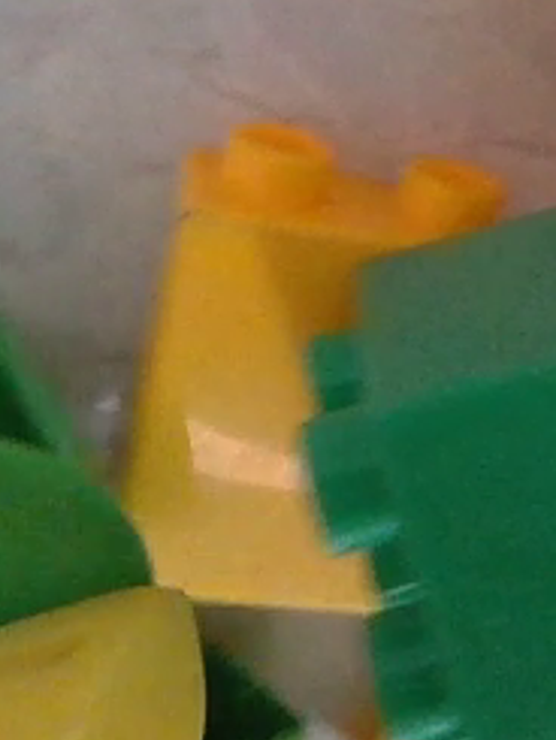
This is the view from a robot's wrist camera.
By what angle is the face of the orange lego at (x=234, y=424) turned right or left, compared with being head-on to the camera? 2° right
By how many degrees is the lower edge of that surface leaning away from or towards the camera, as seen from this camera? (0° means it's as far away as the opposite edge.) 31° away
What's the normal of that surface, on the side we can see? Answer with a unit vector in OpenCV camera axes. x=0.06, y=0.48, z=-0.88
